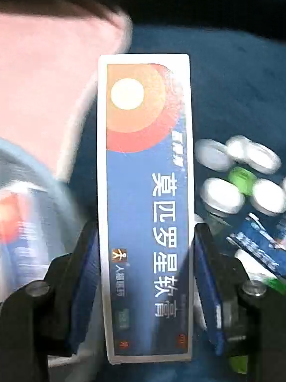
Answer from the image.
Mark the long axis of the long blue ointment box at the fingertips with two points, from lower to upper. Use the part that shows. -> (145, 365) and (148, 52)
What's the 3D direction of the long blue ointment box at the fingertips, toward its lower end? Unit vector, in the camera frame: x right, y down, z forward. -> [-0.01, 1.00, 0.03]
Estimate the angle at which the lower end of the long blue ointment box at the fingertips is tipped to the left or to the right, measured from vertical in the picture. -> 0°
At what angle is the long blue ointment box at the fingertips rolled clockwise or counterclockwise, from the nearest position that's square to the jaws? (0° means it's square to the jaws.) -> 0°
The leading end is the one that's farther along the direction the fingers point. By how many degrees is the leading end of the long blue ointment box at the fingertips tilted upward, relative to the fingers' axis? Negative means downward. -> 69
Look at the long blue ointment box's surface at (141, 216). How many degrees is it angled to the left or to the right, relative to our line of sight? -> 0°
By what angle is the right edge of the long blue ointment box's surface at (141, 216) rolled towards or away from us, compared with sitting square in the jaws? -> Away from us by 1°
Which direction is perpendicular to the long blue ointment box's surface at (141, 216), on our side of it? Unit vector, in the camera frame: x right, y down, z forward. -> [0.00, 0.02, -1.00]
